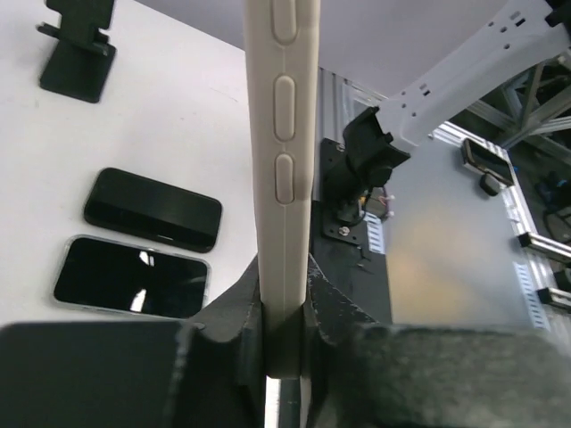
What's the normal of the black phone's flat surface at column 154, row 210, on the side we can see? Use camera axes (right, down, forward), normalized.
(0.43, -0.44, -0.79)
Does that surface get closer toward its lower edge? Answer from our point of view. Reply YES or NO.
YES
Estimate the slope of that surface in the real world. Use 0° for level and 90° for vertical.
2 degrees
